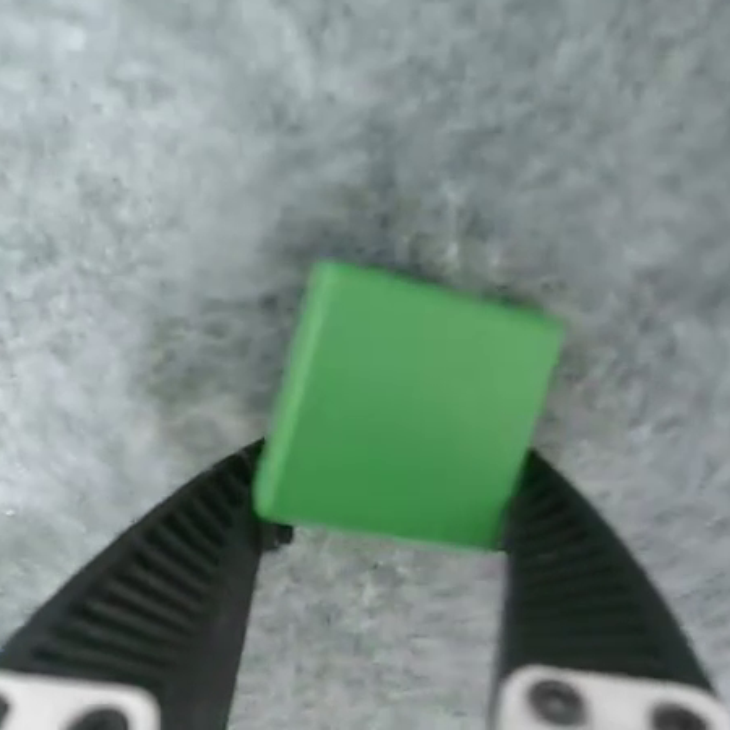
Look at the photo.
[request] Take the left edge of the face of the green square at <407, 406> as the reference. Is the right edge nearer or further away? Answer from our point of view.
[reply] Further away
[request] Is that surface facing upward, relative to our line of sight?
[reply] No
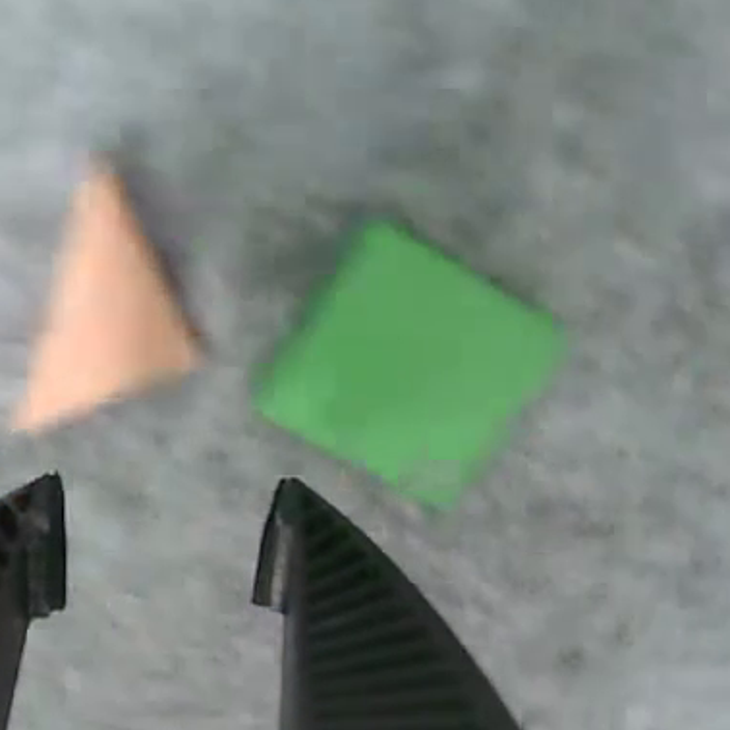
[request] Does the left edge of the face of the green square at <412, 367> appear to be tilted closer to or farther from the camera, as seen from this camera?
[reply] Closer
